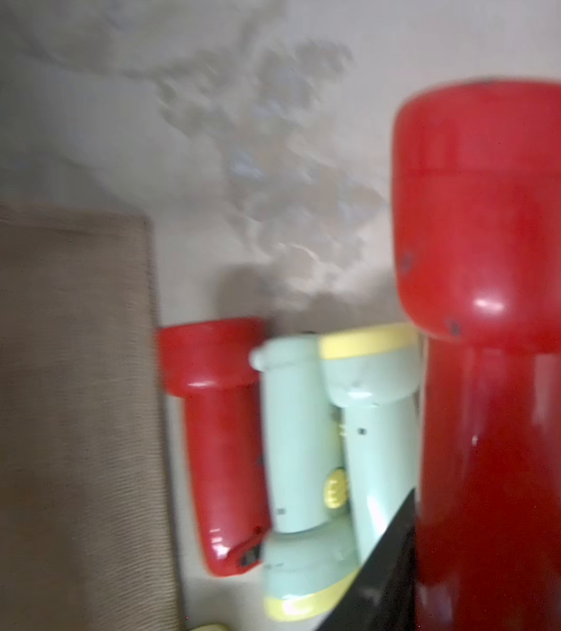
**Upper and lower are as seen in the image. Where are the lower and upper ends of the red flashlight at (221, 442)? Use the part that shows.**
(237, 575) and (207, 321)

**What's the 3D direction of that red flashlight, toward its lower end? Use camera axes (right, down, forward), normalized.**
x=0.10, y=0.99, z=0.00

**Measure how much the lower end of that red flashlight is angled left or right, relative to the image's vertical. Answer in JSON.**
{"direction": "right", "degrees": 7}

